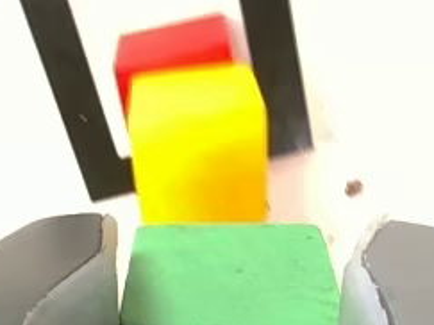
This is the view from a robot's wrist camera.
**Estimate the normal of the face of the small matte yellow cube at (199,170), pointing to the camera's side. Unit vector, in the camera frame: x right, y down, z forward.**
(0.05, 0.41, -0.91)

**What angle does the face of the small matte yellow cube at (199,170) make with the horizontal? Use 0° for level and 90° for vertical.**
1 degree

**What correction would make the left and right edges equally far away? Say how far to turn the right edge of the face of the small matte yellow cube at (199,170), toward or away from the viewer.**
turn it 2 degrees toward the viewer

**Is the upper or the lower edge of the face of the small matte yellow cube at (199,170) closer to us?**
upper

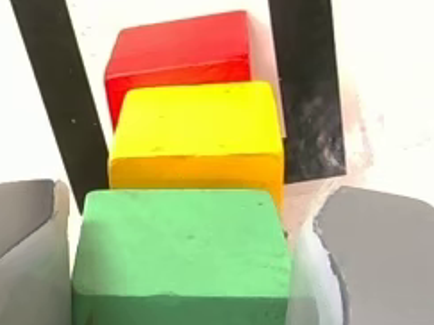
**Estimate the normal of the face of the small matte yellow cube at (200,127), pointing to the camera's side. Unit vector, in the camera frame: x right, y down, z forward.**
(-0.05, -0.84, -0.54)

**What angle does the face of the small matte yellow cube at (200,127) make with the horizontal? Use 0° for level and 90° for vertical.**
85 degrees

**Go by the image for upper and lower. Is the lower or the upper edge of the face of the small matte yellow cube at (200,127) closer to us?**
lower

